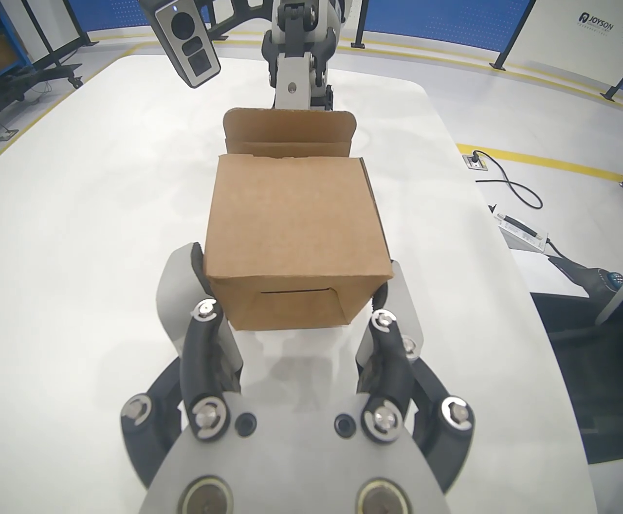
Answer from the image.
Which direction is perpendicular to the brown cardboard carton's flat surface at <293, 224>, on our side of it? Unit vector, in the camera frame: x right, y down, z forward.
(0.10, -0.55, -0.83)
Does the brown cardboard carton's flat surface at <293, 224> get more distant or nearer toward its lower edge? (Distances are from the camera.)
nearer
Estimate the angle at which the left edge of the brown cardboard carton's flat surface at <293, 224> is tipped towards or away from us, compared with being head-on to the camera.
2 deg towards
